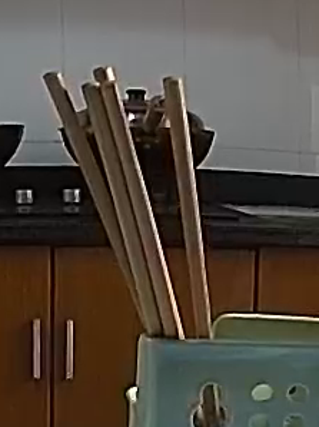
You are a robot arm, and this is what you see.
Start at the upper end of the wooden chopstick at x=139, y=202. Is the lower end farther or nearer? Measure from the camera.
Farther.

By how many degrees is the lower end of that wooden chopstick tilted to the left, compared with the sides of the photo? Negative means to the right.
-15

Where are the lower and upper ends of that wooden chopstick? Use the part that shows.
x=174, y=339 and x=99, y=67

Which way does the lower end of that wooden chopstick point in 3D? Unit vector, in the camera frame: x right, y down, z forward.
x=0.21, y=0.87, z=0.44

